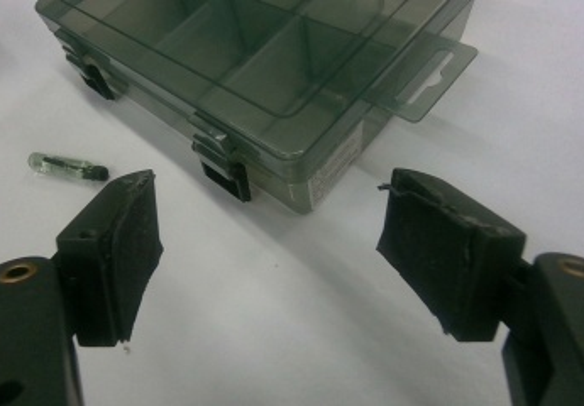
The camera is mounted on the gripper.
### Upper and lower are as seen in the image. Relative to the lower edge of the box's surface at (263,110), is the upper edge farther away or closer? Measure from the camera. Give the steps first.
Normal (right, down, forward): [-0.09, -0.53, -0.84]
Result: Farther away.

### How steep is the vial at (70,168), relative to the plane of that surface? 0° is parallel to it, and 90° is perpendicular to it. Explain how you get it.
Ends: right (109,175); left (27,161)
Axis, left to right (right, down, forward): [0.96, 0.16, -0.24]
Other normal: [-0.09, -0.53, -0.84]
Result: 2°.

